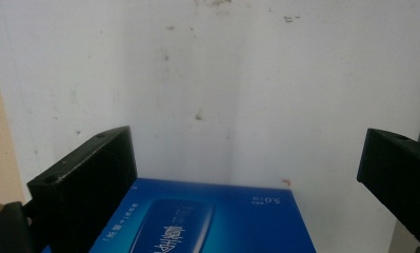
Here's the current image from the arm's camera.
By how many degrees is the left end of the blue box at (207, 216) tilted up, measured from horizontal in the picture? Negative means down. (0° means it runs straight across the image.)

1

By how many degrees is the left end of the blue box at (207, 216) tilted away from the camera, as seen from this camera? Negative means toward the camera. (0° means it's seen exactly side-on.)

-2

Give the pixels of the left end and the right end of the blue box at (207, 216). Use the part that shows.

(97, 214) and (311, 217)

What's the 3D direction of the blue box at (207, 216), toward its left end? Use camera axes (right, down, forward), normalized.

x=-1.00, y=-0.04, z=-0.02

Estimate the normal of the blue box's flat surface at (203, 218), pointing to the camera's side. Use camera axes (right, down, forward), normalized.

x=0.05, y=-0.96, z=-0.26

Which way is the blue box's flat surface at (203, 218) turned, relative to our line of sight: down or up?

up

